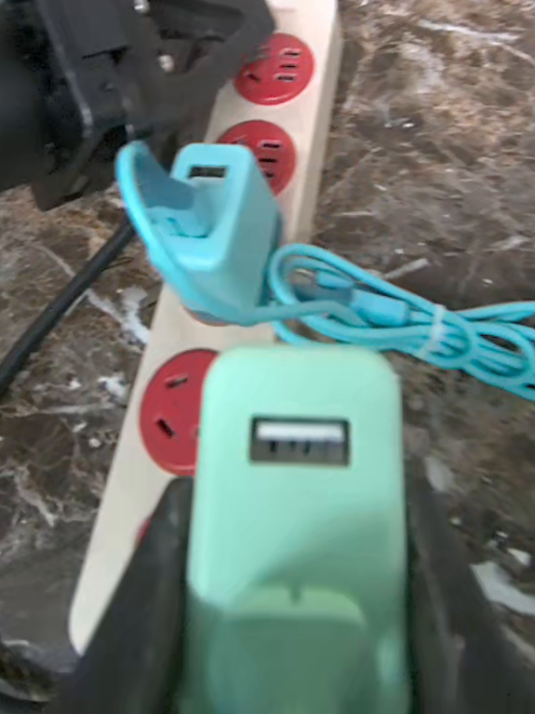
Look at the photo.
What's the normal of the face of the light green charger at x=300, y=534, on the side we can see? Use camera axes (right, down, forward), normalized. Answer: x=-0.04, y=-0.05, z=-1.00
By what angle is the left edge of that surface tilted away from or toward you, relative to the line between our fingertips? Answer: 0 degrees
